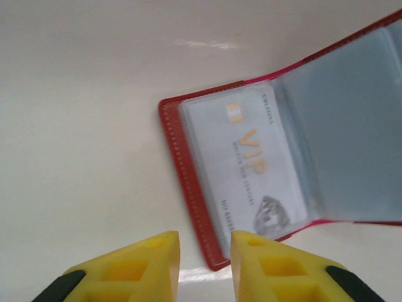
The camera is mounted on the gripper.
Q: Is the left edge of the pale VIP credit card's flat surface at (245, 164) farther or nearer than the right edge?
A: Nearer
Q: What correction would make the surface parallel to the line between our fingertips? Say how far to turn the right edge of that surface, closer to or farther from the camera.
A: Turn it closer to the camera by 12°
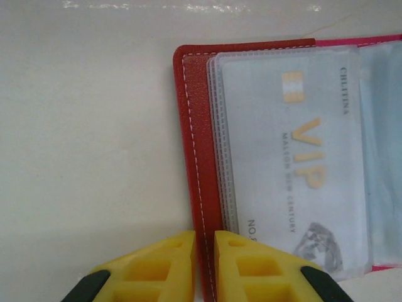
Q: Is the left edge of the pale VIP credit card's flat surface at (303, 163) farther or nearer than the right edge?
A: Nearer
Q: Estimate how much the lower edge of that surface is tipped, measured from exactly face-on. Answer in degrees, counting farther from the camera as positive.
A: 8
